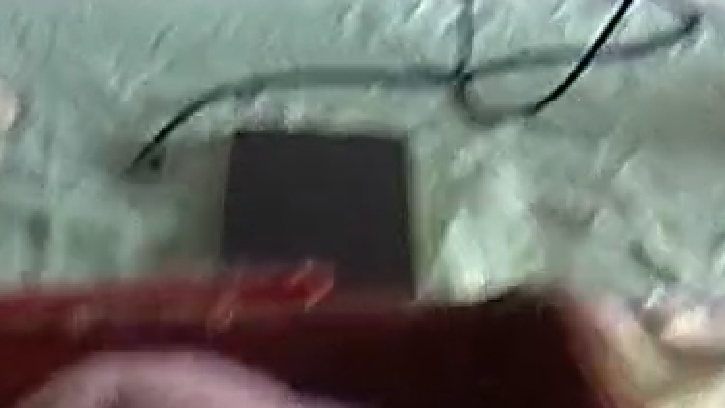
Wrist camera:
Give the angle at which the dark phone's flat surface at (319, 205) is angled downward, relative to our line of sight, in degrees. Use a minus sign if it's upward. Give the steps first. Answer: Normal (right, down, forward): [0.08, -0.83, -0.55]
Result: -56
